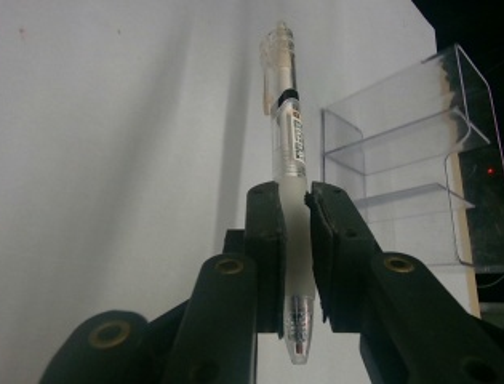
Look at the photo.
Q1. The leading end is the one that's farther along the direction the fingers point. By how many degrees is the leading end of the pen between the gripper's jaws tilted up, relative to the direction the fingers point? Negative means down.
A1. 44

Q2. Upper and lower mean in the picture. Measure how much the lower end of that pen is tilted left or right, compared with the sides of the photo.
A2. 5 degrees right

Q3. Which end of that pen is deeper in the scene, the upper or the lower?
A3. upper

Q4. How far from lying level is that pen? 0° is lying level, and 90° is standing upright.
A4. 10 degrees

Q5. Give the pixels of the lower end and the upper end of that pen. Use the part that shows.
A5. (306, 363) and (277, 23)

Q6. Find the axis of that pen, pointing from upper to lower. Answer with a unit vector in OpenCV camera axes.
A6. [0.02, 0.89, -0.46]

